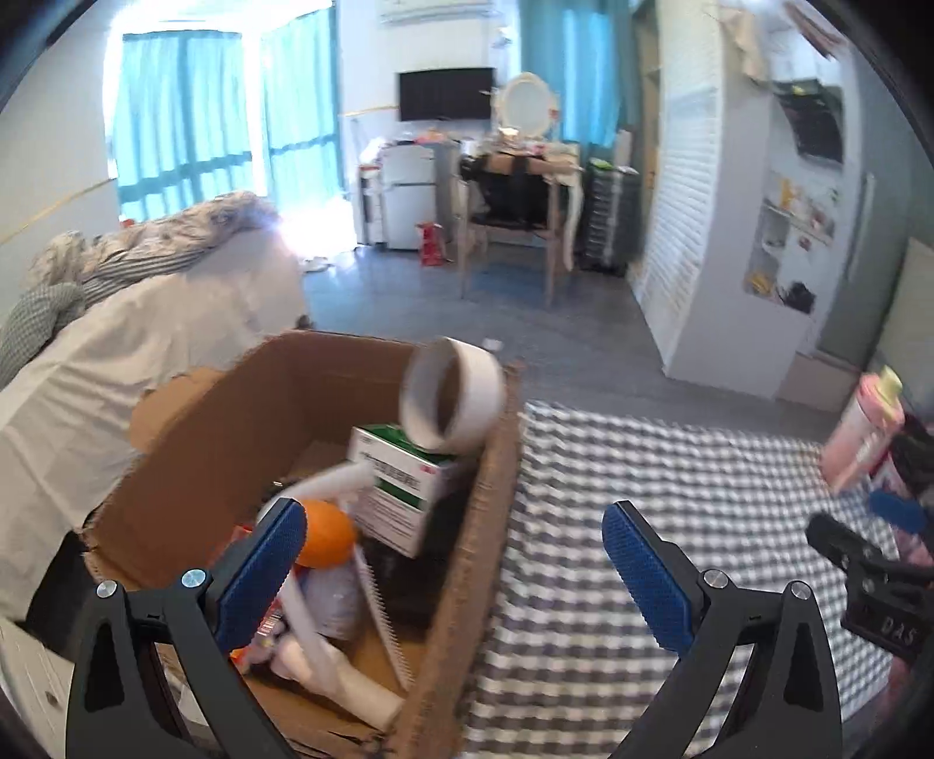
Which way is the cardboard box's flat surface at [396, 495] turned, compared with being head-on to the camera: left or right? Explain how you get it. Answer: Normal (right, down, forward): [-0.31, -0.16, -0.94]
Result: left
